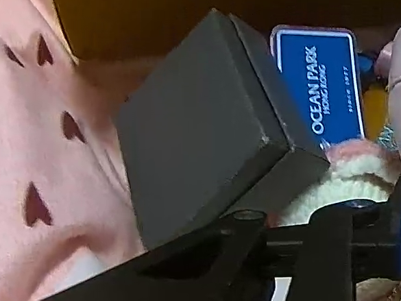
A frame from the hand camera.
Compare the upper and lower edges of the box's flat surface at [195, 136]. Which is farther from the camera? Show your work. Normal (right, down, forward): x=-0.76, y=-0.25, z=-0.60
Result: upper
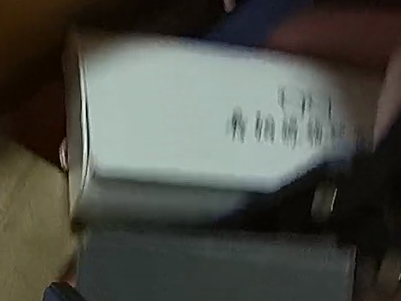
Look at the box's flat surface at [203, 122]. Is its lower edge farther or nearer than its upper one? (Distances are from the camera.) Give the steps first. Normal (right, down, forward): x=0.34, y=-0.42, z=-0.84
Result: nearer
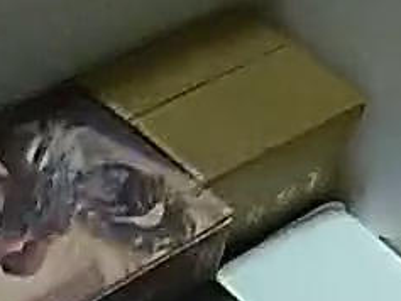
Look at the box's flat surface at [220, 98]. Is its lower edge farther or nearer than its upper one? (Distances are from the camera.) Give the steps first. Normal (right, down, forward): x=0.19, y=-0.67, z=-0.71
Result: nearer
